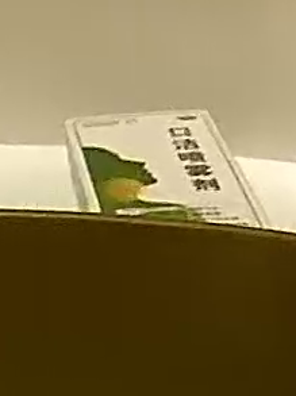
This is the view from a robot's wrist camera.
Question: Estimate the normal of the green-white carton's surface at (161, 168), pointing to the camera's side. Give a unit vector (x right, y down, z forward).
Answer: (-0.03, -0.85, -0.52)

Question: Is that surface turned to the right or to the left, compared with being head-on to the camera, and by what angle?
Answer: to the left by 2°

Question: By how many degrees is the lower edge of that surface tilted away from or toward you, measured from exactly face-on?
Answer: toward me by 60°

